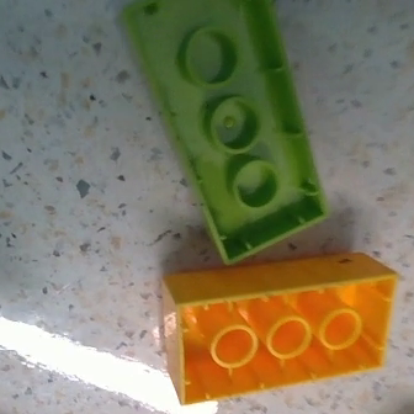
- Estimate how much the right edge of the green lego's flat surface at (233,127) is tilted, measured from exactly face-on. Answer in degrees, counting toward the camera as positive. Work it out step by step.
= Normal (right, down, forward): (0.28, 0.20, -0.94)
Result: -19
